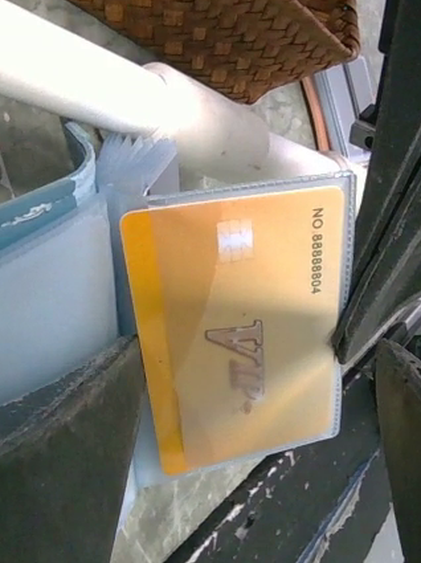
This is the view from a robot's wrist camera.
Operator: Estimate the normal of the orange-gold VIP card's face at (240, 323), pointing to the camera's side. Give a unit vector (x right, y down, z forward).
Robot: [0.21, 0.44, -0.87]
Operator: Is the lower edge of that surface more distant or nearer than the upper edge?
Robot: more distant
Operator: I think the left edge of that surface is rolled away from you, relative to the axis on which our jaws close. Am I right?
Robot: nope
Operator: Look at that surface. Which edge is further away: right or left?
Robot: right
